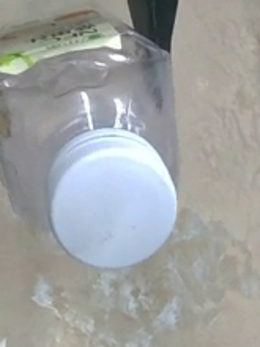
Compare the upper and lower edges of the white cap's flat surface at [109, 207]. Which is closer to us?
the upper edge
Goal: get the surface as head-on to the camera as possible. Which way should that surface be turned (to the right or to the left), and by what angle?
turn it to the left by 7°
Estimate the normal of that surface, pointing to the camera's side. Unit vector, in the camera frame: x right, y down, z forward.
[0.15, 0.29, -0.95]
